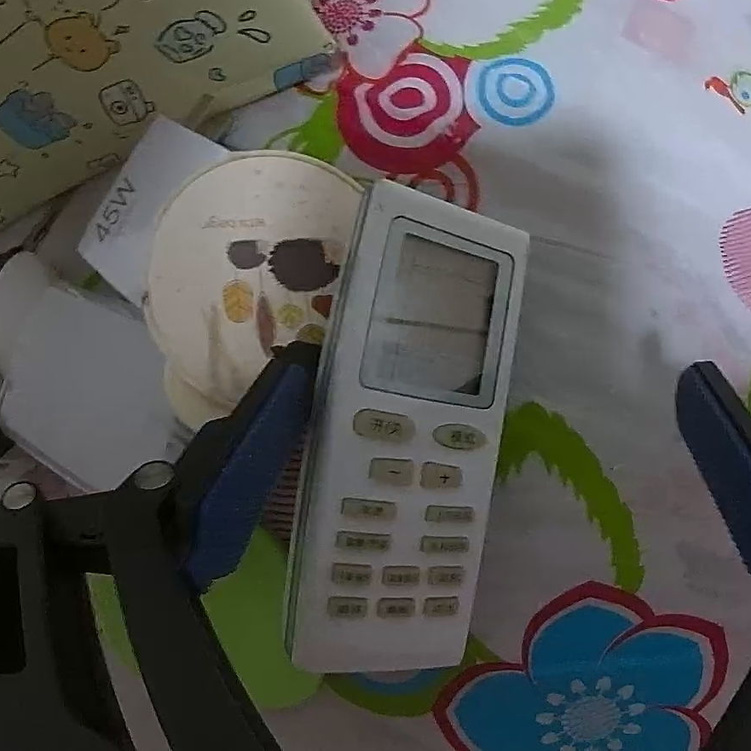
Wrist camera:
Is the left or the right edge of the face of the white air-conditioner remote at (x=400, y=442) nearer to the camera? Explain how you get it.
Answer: Normal (right, down, forward): [0.26, 0.02, -0.96]
Result: the left edge
